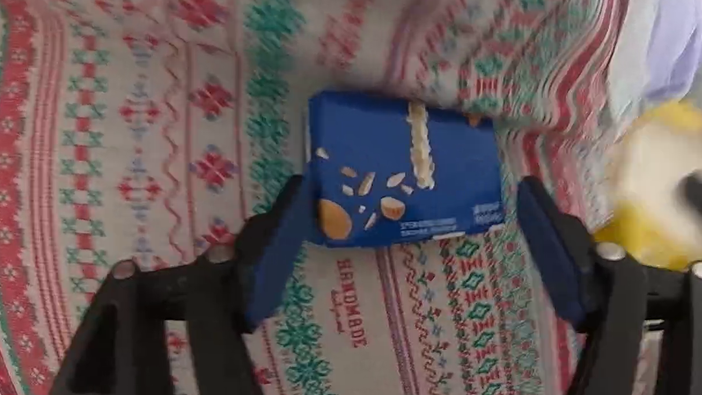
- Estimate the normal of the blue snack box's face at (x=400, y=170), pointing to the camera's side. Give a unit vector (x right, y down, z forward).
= (0.38, 0.02, -0.92)
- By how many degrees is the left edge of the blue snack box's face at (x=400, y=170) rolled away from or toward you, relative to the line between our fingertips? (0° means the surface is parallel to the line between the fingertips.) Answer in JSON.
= {"direction": "toward", "degrees": 31}
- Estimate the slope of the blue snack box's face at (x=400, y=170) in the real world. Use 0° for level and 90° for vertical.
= 6 deg.
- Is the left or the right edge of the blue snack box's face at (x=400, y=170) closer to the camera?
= Left.
